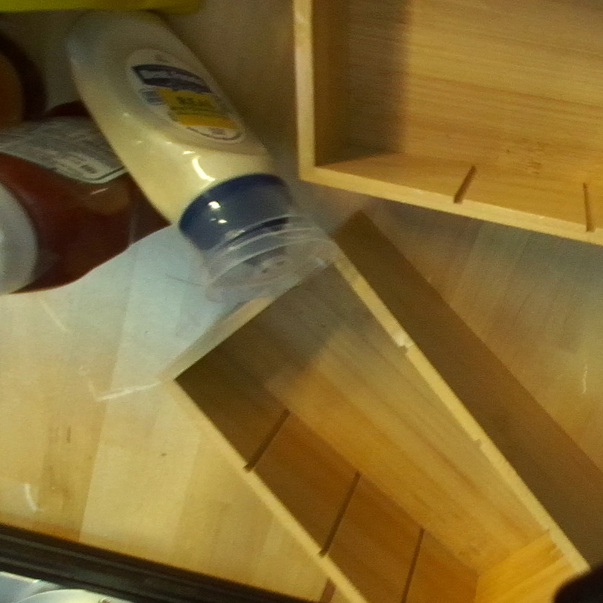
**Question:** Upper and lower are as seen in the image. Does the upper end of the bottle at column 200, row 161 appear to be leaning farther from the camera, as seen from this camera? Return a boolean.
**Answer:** True

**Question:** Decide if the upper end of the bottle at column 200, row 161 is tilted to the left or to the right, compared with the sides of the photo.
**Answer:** To the left.

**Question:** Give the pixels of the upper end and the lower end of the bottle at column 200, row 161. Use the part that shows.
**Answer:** column 96, row 9 and column 286, row 287

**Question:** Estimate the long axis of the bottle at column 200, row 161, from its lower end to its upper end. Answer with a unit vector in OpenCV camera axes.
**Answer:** x=-0.48, y=-0.79, z=0.37

